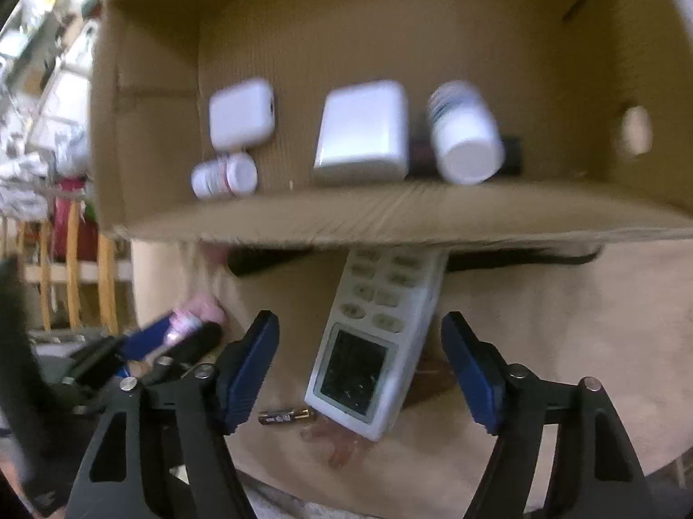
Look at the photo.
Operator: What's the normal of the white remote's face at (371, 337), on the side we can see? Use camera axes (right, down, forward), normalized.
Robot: (-0.53, -0.23, -0.82)
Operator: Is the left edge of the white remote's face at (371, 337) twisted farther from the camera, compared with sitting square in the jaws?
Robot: Yes.
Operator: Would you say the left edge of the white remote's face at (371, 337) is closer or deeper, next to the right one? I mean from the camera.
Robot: Deeper.
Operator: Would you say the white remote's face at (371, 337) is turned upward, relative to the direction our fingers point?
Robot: Yes.
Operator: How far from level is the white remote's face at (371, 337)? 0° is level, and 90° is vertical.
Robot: 15°.
